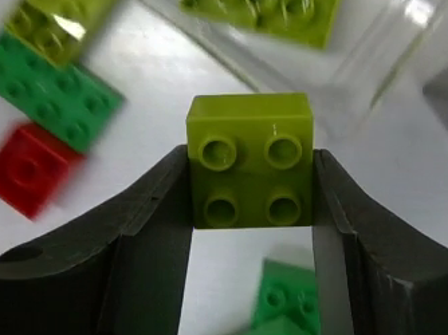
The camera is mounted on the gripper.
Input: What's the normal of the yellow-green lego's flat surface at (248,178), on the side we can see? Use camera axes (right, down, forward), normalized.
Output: x=-0.05, y=0.40, z=-0.92
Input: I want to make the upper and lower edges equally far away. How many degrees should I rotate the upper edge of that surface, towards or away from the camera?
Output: turn it 25 deg away from the camera
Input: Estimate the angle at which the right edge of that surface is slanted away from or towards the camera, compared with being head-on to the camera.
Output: 0 deg
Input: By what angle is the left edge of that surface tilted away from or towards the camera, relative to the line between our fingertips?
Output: 3 deg towards
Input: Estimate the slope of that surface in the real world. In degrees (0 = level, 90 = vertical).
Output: 12 deg
